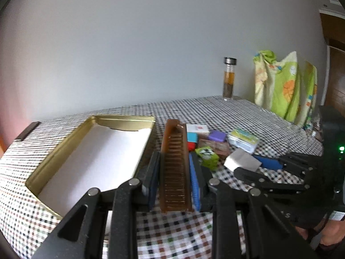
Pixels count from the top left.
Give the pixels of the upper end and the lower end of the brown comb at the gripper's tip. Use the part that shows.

<173, 119> and <175, 212>

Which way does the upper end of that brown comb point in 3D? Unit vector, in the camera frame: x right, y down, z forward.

x=-0.01, y=-0.74, z=0.67

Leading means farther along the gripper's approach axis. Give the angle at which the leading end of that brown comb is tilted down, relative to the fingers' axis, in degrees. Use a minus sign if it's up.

-29

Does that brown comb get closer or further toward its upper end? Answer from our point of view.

Further

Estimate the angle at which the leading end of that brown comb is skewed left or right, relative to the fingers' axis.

Left by 1°

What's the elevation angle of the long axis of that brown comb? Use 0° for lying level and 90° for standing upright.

17°

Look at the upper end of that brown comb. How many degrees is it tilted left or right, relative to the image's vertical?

Left by 1°

